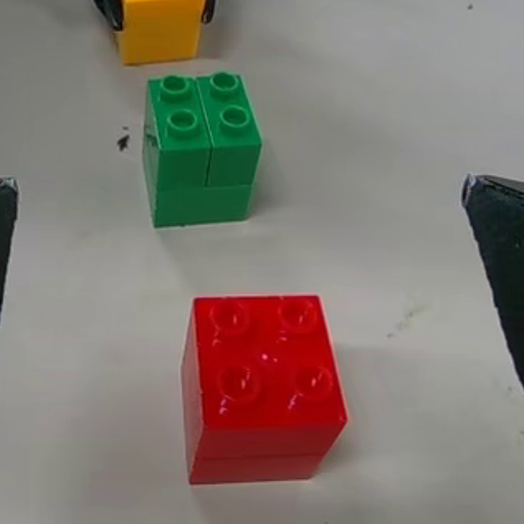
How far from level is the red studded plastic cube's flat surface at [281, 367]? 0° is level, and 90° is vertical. 3 deg
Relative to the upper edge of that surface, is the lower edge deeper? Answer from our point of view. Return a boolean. false
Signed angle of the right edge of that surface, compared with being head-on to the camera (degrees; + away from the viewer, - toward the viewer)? 13
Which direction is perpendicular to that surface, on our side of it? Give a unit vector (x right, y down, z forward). [0.19, -0.49, -0.85]
